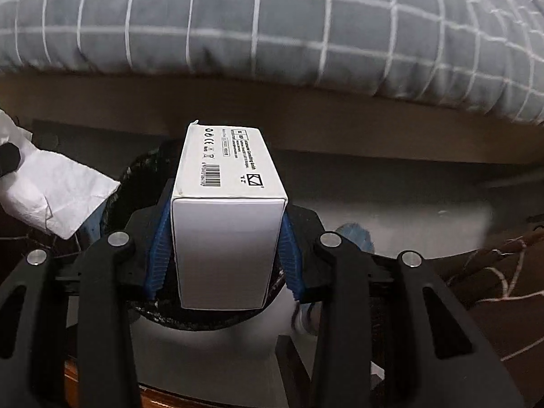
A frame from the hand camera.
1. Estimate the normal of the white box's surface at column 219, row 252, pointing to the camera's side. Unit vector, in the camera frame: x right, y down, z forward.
x=0.17, y=0.54, z=-0.83
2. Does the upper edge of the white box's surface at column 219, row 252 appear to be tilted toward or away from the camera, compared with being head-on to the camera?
Toward the camera
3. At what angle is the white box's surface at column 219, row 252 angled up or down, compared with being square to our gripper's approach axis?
0 deg
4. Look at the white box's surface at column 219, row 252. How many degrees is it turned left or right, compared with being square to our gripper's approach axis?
Right by 1 deg
